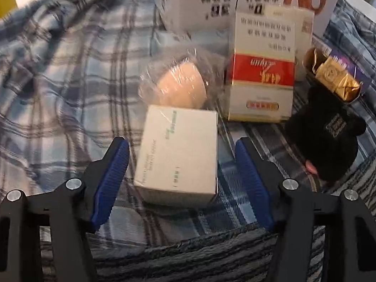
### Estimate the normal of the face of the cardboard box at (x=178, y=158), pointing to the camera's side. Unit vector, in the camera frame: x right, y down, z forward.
(0.06, -0.40, -0.91)

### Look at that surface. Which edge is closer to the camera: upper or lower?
Lower

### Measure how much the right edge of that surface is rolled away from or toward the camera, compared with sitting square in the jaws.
1 degree away

